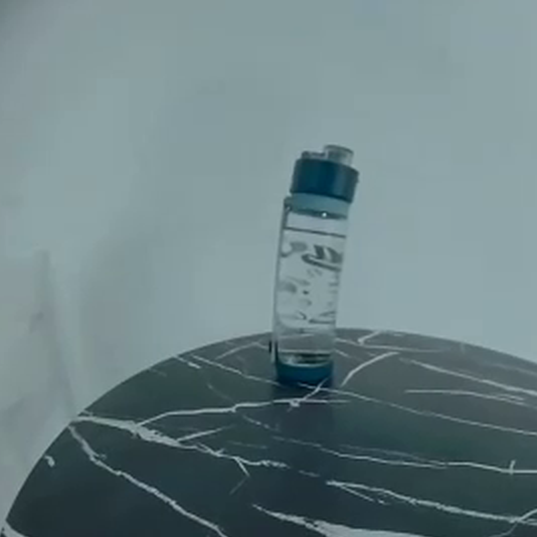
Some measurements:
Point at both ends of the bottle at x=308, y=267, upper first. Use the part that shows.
x=332, y=143 and x=301, y=387
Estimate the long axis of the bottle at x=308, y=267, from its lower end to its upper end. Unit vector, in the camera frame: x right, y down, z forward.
x=0.08, y=-0.99, z=-0.11
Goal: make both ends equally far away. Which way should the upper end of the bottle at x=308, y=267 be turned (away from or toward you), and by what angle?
turn it away from me by 7 degrees
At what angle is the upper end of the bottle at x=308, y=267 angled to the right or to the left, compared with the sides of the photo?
to the right by 7 degrees
